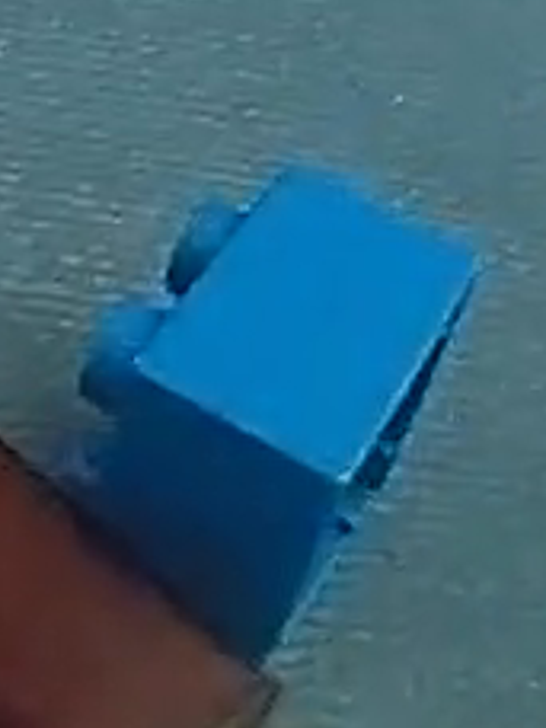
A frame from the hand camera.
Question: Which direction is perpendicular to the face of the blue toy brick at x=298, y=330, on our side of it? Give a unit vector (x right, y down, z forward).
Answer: [0.26, -0.66, -0.71]

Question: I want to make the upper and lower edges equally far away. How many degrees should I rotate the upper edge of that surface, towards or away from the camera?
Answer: turn it towards the camera by 44 degrees

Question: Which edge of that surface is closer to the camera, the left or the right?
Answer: left

